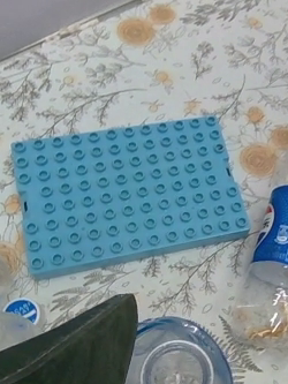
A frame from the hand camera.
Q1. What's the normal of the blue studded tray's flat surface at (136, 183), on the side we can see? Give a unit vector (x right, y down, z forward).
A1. x=-0.04, y=-0.46, z=-0.89

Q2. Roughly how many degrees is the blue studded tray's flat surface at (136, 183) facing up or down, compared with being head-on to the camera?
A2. up by 29 degrees

